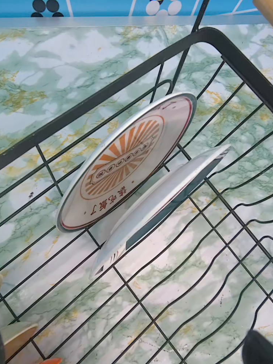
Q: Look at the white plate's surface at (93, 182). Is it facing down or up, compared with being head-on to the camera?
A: Down
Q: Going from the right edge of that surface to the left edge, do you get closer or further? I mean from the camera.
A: Closer
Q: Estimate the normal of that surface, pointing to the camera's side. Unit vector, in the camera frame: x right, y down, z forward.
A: x=0.75, y=0.61, z=-0.26
